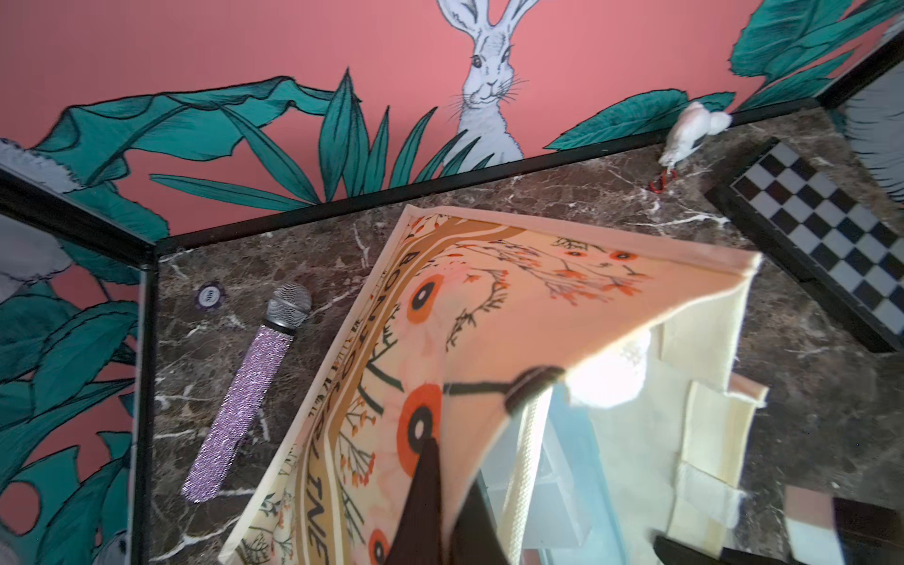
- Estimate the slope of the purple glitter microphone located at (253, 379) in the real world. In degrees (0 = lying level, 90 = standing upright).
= 3°
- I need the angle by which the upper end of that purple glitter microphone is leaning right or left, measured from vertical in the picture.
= 26° right
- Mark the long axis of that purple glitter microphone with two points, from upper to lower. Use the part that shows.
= (299, 285) and (192, 503)
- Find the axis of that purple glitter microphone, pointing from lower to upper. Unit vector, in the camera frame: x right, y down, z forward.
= x=0.35, y=-0.90, z=0.24
